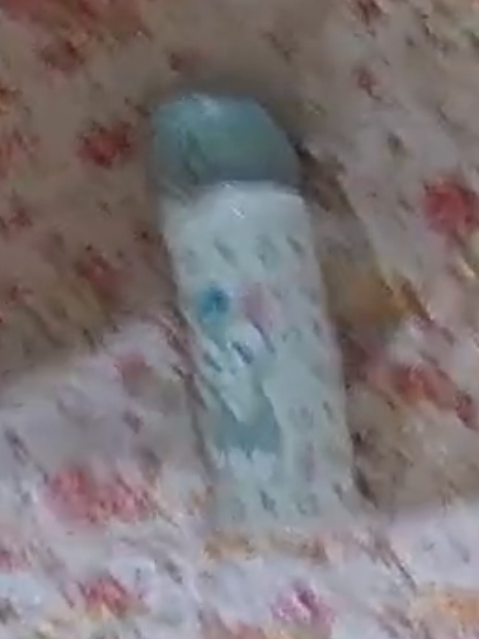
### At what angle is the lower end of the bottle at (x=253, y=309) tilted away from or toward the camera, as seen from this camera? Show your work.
Ends: lower (x=287, y=530); upper (x=205, y=91)
Axis, upper to lower (right, down, forward): [0.13, 0.99, -0.07]
Result: 5° toward

